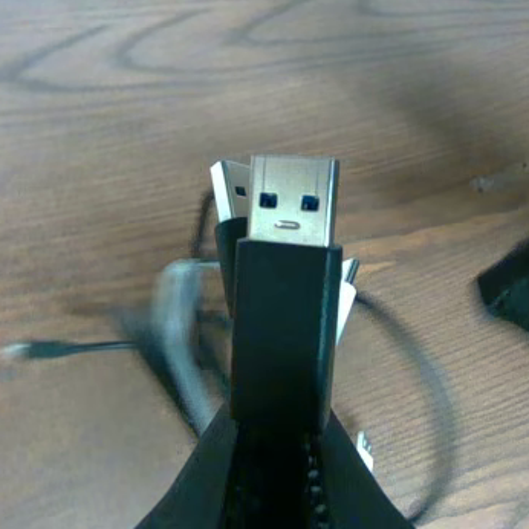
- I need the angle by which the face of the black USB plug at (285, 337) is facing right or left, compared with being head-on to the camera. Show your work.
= Normal (right, down, forward): x=-0.15, y=0.01, z=-0.99
Result: 6° left
